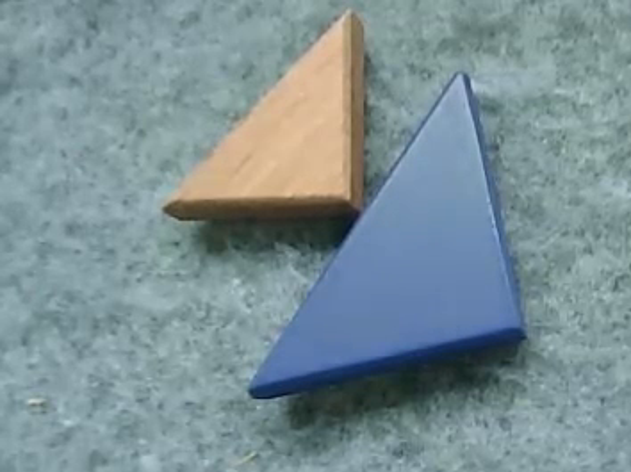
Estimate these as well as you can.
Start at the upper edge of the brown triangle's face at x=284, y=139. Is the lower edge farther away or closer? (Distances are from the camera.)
closer
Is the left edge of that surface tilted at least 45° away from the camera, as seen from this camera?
no
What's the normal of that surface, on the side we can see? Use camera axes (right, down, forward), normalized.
(-0.37, -0.32, -0.87)
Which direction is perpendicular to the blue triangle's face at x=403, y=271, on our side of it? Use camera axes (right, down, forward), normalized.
(-0.36, -0.34, -0.87)
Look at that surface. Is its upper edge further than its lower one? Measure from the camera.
yes
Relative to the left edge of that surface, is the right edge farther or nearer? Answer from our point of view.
nearer
